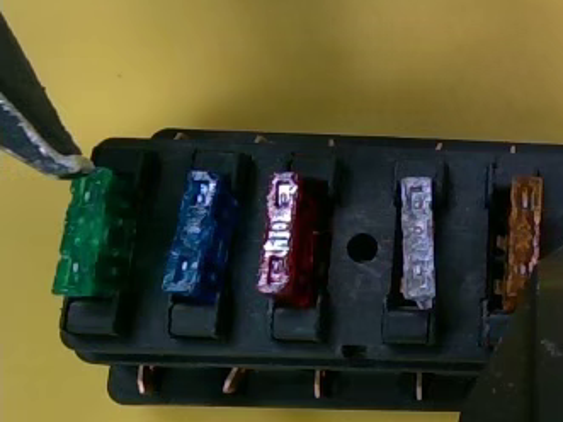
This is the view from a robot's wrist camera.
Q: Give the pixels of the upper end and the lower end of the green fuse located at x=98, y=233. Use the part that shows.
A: x=108, y=169 and x=88, y=297
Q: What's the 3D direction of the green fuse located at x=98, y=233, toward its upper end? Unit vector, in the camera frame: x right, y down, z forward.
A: [0.08, -0.97, 0.23]
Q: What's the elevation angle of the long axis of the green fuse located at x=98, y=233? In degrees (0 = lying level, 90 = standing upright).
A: 1°.
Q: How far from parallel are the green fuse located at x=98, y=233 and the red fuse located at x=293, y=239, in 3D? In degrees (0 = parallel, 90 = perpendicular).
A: 3°.
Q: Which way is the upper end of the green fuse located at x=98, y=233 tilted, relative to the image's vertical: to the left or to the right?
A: Right.
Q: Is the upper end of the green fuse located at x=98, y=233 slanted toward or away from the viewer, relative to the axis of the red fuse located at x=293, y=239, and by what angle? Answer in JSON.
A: {"direction": "toward", "degrees": 3}
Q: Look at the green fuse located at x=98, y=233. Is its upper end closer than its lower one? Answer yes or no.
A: No.
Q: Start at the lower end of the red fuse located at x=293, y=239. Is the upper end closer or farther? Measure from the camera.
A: Farther.
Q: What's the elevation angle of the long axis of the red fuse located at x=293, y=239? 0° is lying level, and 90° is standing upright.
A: 2°.
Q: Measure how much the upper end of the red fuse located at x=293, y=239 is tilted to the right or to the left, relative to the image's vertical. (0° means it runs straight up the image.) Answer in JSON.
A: {"direction": "right", "degrees": 4}
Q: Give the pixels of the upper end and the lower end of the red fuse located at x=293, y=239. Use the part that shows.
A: x=298, y=172 and x=289, y=307
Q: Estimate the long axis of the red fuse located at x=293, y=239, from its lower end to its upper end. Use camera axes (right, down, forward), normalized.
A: [0.07, -0.96, 0.28]
